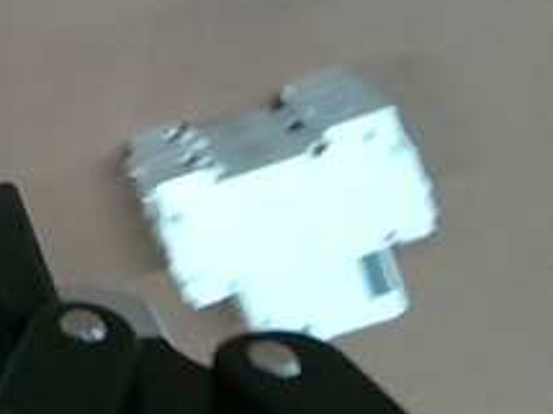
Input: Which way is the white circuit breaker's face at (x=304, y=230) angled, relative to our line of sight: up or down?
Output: Down
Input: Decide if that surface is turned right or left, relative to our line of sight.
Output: Right
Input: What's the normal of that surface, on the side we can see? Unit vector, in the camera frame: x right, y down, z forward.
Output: [0.33, 0.45, -0.83]
